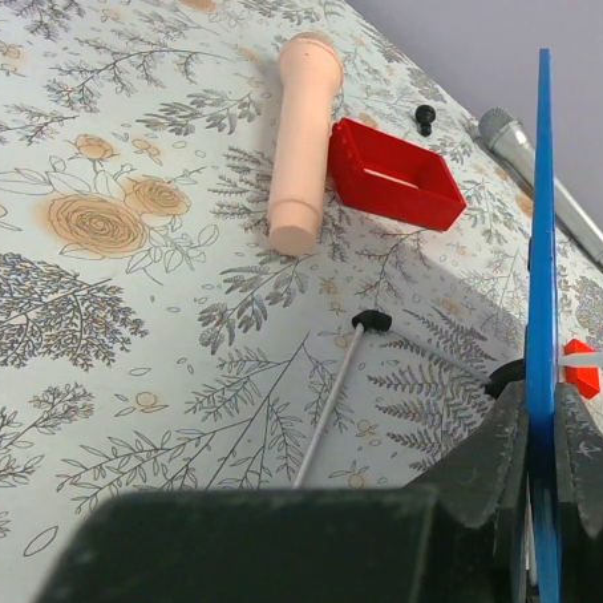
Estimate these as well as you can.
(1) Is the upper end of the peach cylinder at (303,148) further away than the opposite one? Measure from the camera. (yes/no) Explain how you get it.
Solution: Ends: upper (313,31); lower (293,255)
Axis, lower to upper (right, down, forward): [0.05, -0.76, 0.65]
Result: Yes
